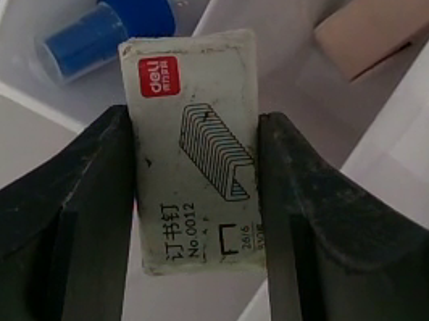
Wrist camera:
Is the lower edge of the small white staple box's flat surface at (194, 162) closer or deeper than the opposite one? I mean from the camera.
Deeper.
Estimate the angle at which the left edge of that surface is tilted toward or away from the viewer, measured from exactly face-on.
4 deg away.
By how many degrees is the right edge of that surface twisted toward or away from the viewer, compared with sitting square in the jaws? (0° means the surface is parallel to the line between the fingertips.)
1 deg toward.
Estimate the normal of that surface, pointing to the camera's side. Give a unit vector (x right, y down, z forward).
x=-0.04, y=0.23, z=-0.97
